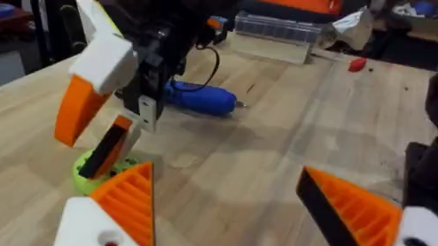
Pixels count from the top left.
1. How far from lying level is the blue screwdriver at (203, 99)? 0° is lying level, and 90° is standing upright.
1 deg
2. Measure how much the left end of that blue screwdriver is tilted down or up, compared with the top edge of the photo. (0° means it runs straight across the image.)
up by 11 deg
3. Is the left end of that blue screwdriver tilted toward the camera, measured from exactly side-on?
no
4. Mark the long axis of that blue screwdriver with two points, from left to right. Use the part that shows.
(164, 91) and (242, 107)
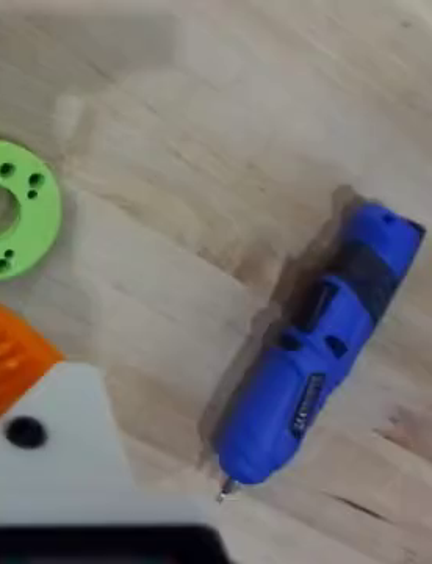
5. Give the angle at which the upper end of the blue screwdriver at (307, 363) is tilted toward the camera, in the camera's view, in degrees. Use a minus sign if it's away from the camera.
5
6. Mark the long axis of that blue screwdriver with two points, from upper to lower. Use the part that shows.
(405, 213) and (218, 500)
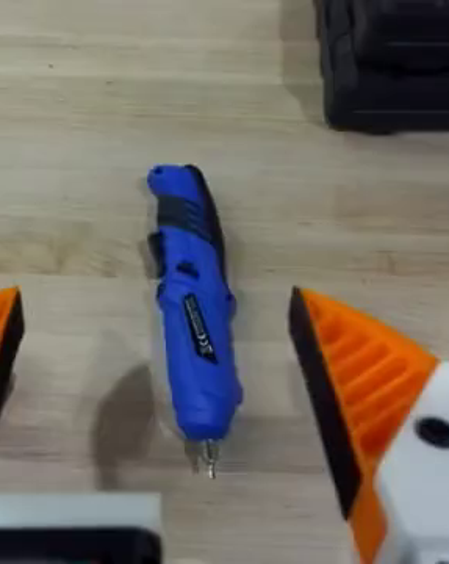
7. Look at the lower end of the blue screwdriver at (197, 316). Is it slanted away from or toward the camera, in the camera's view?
toward
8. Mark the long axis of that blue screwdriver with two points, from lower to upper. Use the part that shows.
(212, 477) and (182, 162)
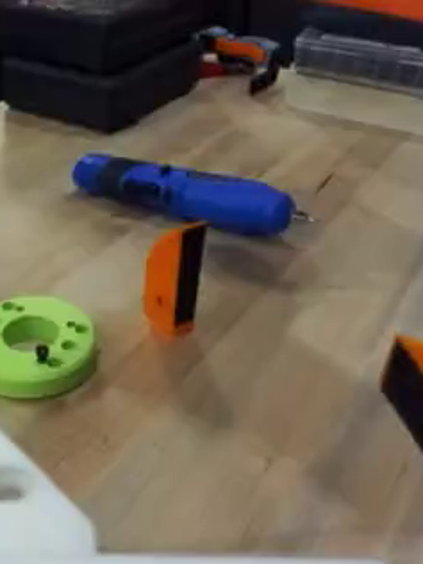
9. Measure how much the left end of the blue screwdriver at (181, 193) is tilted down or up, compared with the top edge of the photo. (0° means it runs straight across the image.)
up by 13 deg
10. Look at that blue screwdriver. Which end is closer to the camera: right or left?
right
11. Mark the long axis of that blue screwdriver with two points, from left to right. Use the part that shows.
(74, 168) and (291, 219)
